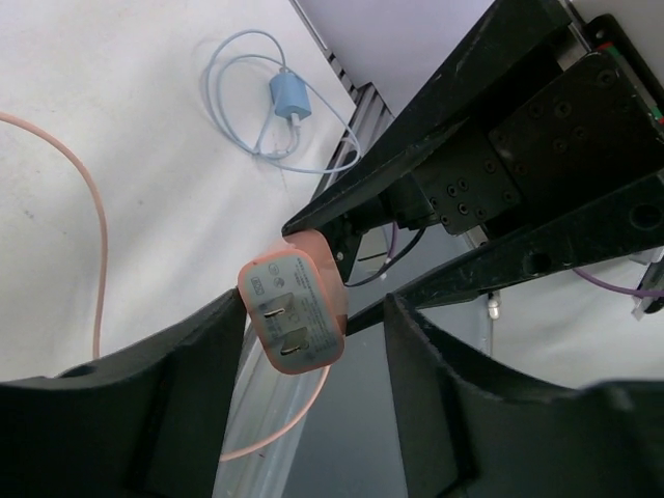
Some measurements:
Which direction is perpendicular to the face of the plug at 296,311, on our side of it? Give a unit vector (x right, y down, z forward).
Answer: (-0.01, 0.18, -0.98)
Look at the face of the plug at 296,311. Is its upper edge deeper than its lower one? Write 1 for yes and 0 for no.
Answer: 0
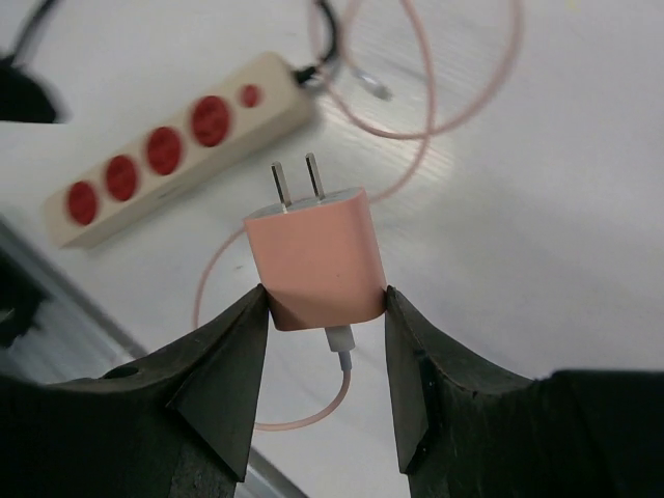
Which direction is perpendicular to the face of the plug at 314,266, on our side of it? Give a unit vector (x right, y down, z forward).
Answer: (-0.20, 0.27, -0.94)
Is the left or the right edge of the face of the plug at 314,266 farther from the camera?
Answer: The left edge.
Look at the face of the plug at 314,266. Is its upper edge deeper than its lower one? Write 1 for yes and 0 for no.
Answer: 0
